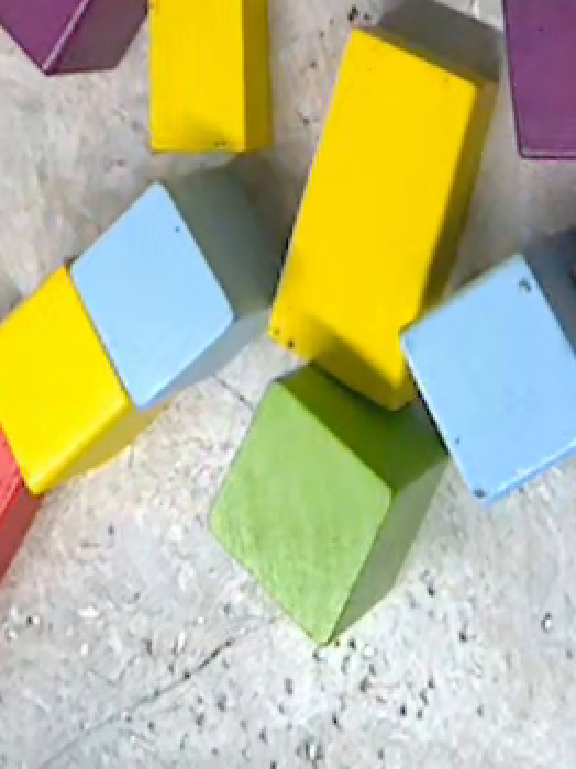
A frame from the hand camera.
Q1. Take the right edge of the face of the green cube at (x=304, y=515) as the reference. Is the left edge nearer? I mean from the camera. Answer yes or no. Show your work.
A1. Normal (right, down, forward): (-0.42, 0.16, -0.89)
Result: No

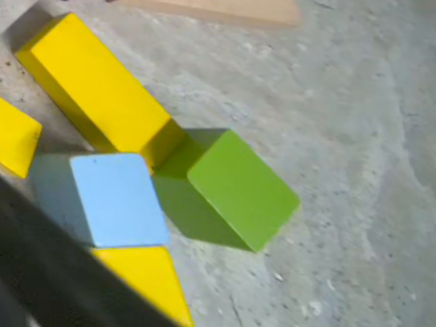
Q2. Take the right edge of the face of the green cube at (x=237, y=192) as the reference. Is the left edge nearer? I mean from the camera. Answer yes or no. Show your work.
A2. Normal (right, down, forward): (0.64, -0.07, -0.76)
Result: Yes

